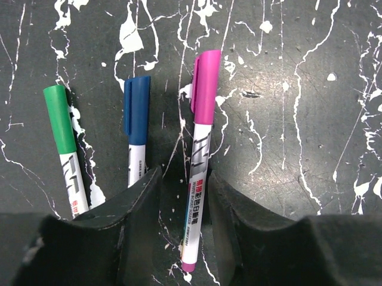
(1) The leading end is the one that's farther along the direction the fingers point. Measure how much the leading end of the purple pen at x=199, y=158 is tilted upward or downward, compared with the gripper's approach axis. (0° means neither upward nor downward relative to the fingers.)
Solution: Upward by 50°.
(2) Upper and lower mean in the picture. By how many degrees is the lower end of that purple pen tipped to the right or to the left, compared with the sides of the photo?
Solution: To the left by 4°.
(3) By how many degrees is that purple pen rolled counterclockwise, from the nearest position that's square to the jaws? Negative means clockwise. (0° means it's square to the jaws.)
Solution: -5
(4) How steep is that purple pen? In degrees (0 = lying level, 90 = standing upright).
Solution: 0°.
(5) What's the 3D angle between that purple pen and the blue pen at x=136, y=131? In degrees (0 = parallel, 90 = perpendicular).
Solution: 3°.
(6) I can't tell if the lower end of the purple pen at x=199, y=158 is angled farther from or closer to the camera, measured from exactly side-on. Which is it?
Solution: Farther from the camera.
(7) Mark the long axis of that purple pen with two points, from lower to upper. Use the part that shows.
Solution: x=190, y=272 and x=207, y=49
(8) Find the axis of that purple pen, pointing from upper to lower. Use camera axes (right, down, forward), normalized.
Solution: x=-0.07, y=0.98, z=0.17
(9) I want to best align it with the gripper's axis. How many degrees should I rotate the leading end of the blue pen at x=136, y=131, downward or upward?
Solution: Turn it downward by 54°.
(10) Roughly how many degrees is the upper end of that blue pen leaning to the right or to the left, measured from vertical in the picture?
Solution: 0°.
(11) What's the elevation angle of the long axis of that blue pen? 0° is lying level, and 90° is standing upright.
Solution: 3°.
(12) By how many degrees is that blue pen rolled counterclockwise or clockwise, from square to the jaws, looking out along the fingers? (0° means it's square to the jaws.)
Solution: Clockwise by 3°.
